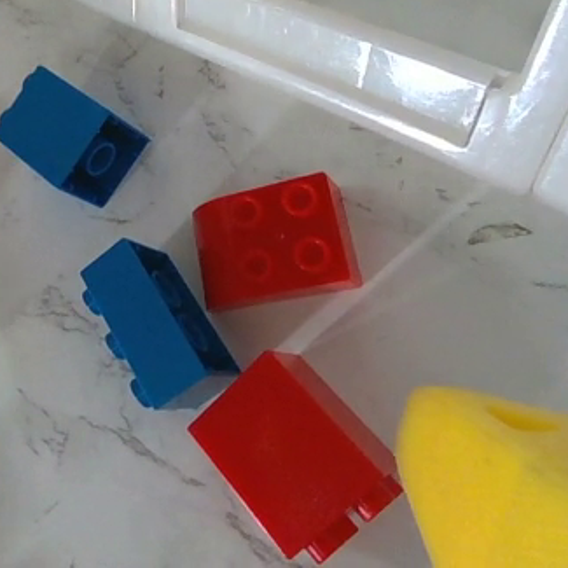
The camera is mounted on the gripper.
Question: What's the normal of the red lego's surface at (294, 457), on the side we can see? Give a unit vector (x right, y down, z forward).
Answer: x=-0.24, y=-0.13, z=-0.96

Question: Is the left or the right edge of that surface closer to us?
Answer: The right edge.

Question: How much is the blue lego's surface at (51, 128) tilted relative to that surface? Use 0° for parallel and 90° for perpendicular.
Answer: 1°.

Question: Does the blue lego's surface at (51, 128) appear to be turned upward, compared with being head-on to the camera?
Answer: Yes.

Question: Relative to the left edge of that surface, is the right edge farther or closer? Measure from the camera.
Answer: Closer.

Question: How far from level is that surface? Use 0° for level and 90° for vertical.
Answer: 1°.

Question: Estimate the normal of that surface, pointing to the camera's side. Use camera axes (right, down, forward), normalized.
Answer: x=-0.26, y=-0.12, z=-0.96

